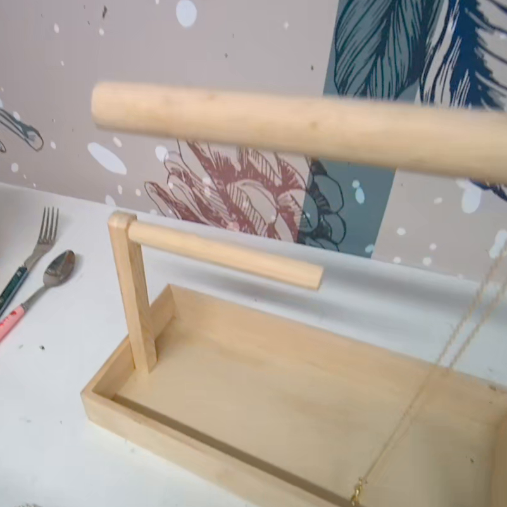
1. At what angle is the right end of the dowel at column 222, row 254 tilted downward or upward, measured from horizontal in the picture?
16 degrees down
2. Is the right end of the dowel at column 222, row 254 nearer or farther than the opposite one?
Nearer
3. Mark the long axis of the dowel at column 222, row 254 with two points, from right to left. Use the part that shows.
column 320, row 281 and column 128, row 228
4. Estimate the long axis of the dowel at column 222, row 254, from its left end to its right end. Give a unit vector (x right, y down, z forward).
(0.93, 0.26, -0.24)
